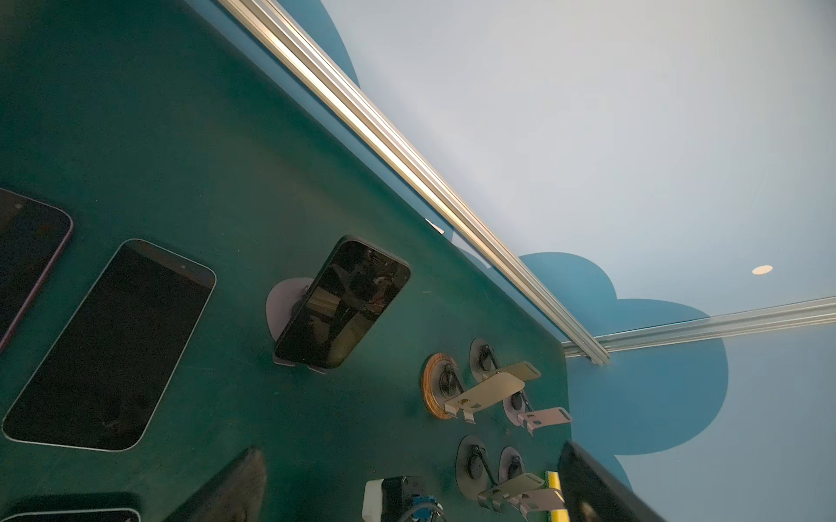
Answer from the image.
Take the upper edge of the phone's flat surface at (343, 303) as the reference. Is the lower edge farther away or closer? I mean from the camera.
Farther away
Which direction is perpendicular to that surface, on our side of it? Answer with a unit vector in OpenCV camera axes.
x=0.19, y=0.54, z=-0.82
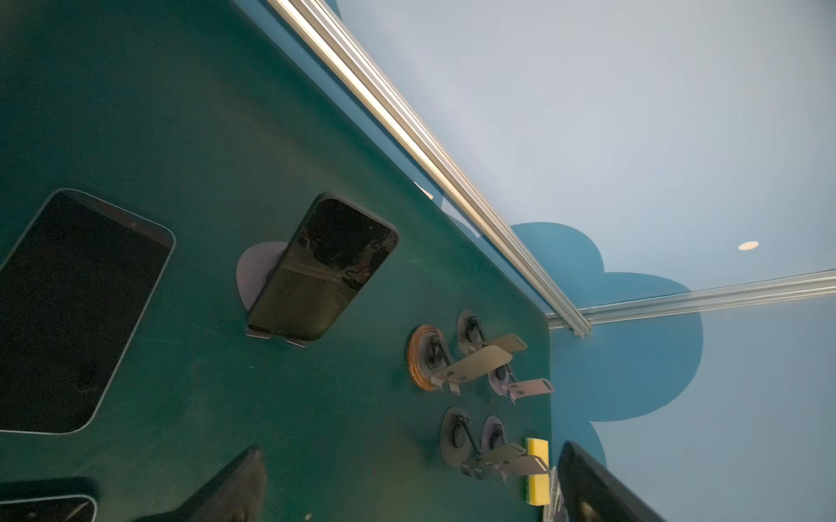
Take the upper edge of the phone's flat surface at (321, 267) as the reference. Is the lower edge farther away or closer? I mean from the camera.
Farther away
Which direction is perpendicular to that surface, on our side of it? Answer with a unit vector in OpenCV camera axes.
x=0.22, y=0.63, z=-0.75
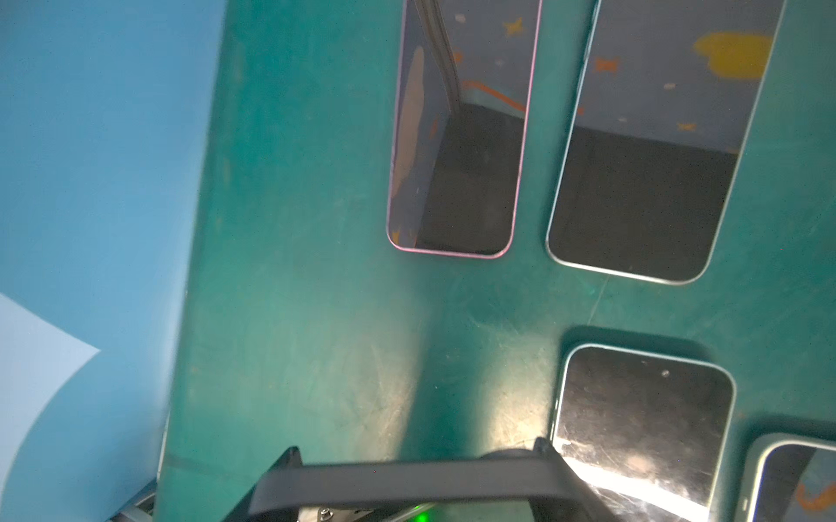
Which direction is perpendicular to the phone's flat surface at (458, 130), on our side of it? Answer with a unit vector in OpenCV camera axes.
x=-0.21, y=-0.02, z=-0.98
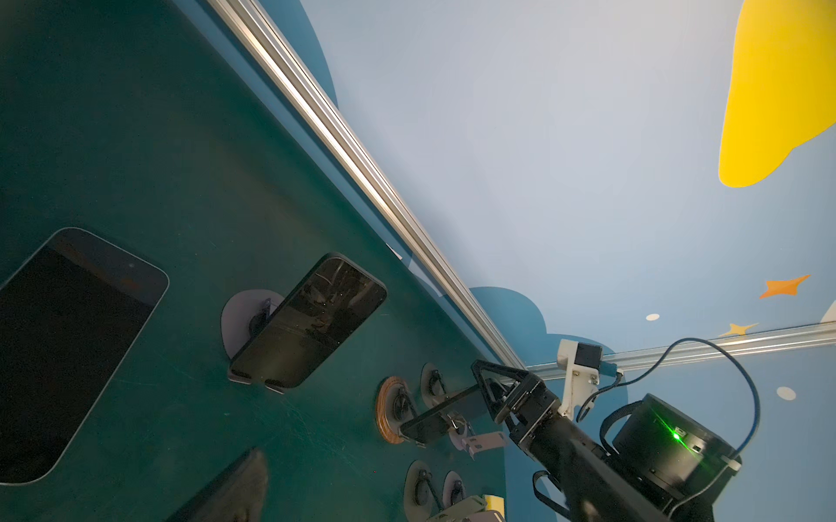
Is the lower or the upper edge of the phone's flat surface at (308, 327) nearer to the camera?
Upper
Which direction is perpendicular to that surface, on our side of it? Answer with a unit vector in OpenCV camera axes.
x=0.30, y=0.52, z=-0.80
